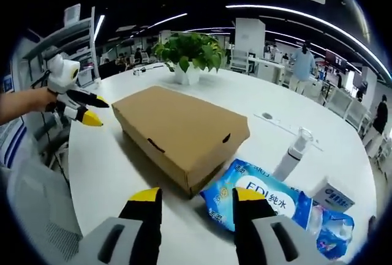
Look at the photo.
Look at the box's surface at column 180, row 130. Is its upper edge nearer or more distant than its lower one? more distant
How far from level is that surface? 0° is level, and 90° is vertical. 0 degrees
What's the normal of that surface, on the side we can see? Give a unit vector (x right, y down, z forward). x=-0.01, y=-0.78, z=-0.63
